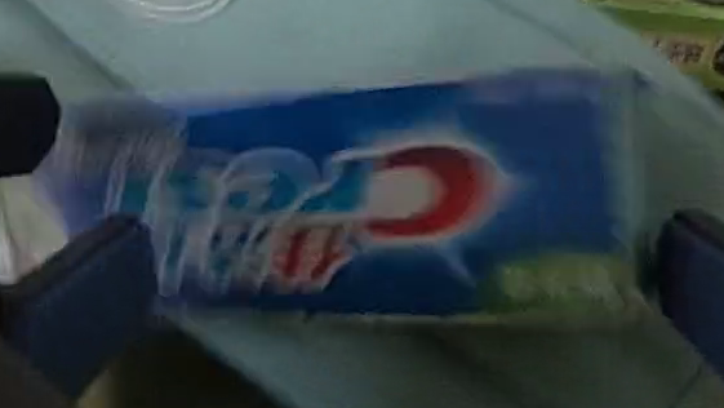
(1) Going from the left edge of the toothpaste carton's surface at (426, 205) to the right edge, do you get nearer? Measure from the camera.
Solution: yes
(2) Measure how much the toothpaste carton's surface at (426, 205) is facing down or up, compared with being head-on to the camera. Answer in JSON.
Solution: {"direction": "down", "degrees": 1}
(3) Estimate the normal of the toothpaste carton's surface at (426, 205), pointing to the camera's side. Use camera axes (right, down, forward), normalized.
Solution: (-0.30, 0.02, -0.95)
